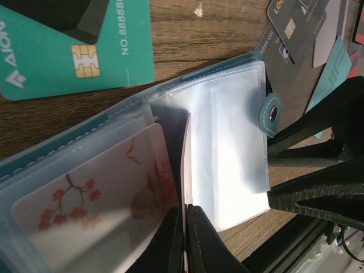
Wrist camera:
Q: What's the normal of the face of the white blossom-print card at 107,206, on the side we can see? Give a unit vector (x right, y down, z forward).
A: x=0.65, y=0.11, z=-0.75
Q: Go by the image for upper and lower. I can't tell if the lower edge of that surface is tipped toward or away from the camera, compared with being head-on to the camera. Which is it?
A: Away from the camera
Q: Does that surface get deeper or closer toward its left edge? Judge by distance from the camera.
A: Closer
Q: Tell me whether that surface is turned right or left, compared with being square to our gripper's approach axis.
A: Right
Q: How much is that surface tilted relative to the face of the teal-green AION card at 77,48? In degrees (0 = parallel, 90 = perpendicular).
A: 10°
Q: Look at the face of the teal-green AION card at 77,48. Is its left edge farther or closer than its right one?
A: Closer
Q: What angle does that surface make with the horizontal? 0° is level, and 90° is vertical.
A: 1°
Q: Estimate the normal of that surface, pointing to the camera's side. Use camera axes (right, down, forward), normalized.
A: x=0.61, y=0.28, z=-0.74
